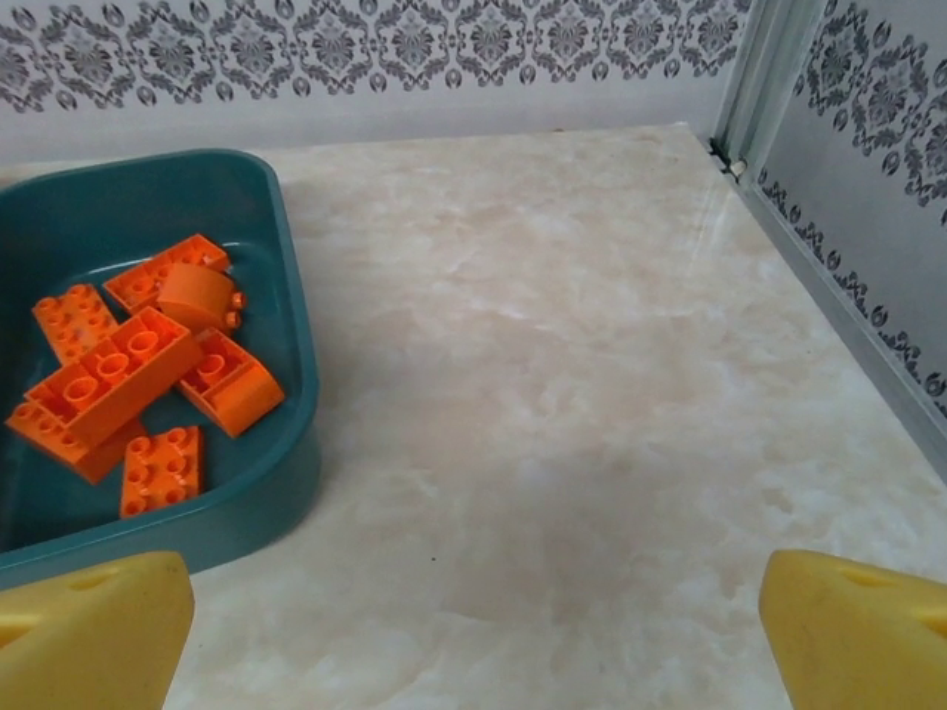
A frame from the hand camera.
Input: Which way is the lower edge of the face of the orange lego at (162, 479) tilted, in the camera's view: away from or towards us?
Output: towards us
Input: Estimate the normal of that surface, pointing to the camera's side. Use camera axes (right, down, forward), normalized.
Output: (0.02, -0.68, -0.73)
